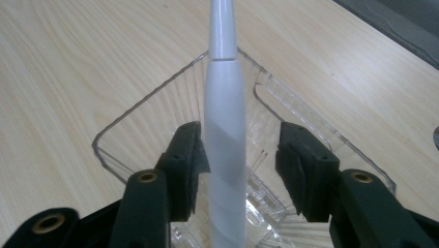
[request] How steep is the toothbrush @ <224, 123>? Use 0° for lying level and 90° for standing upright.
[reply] 39°
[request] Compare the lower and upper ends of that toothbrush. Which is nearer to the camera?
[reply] upper
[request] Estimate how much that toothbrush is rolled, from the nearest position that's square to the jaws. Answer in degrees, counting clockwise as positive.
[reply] -3
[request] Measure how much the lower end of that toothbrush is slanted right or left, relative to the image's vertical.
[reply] 2° right
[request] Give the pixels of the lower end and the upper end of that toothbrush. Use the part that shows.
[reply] <228, 247> and <220, 0>
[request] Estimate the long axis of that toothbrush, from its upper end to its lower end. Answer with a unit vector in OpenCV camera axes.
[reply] (0.04, 0.97, 0.23)
